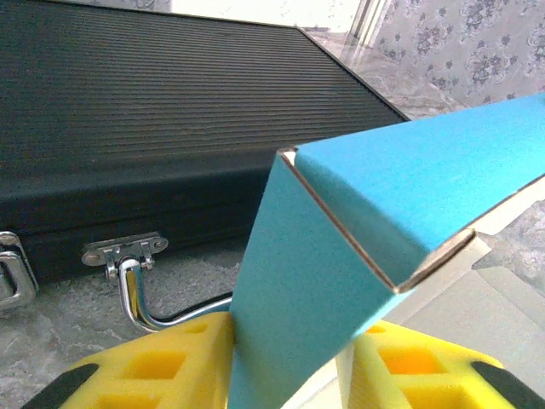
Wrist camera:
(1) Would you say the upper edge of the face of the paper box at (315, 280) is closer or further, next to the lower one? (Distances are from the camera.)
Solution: Closer.
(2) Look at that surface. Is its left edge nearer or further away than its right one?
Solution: Further away.
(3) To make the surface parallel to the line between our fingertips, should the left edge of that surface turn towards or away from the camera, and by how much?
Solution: Turn it towards the camera by 44°.
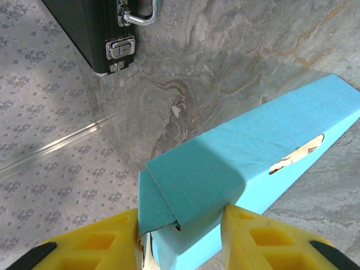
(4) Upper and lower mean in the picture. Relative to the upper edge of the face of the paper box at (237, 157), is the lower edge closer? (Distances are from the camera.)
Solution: Yes.
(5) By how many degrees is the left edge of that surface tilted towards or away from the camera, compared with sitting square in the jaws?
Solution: Towards by 2°.
